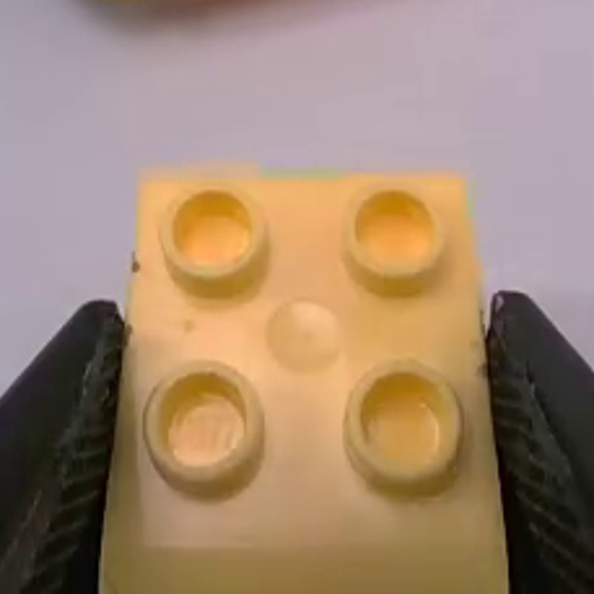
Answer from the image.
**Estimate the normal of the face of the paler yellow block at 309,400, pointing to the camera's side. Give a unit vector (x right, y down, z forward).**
(-0.03, -0.36, -0.93)

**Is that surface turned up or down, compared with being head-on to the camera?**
Up

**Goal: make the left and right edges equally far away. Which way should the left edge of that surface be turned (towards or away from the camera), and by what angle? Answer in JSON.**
{"turn": "towards", "degrees": 1}

